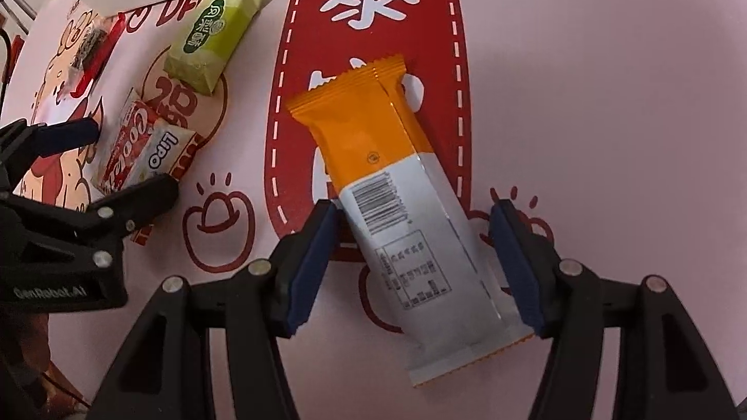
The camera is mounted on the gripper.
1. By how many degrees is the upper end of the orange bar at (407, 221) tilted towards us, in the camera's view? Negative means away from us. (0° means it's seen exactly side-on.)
-4
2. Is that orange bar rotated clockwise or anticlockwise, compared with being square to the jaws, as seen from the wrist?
anticlockwise
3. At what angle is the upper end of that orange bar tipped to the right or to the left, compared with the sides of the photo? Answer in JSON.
{"direction": "left", "degrees": 25}
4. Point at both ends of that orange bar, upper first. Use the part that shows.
(342, 73) and (478, 363)
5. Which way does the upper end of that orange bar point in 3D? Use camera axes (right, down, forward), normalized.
x=-0.39, y=-0.91, z=0.13
